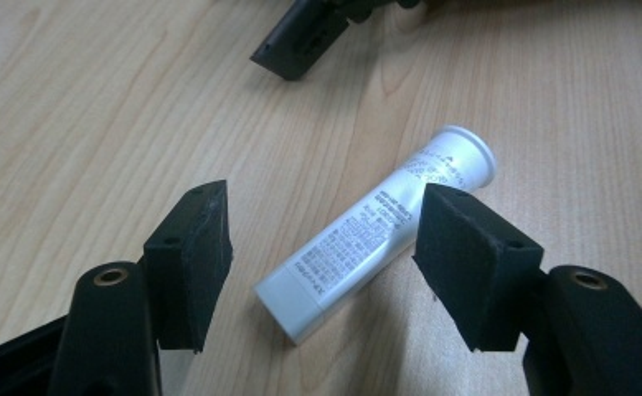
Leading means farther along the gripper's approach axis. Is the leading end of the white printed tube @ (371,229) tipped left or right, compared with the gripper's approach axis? Right.
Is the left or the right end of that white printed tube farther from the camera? The right end.
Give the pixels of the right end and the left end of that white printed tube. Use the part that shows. (471,131) and (278,322)
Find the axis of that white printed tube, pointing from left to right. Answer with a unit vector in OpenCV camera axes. (0.70, -0.63, 0.32)
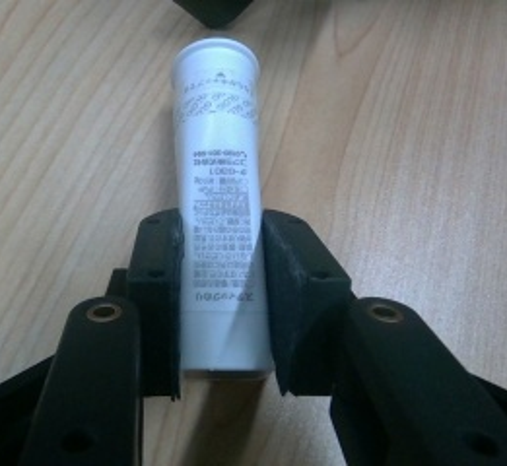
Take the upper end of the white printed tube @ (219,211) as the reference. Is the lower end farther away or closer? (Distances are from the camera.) Closer.
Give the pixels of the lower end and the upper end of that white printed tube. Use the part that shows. (226,377) and (211,39)
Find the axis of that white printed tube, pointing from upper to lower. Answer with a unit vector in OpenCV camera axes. (0.07, 0.95, -0.32)
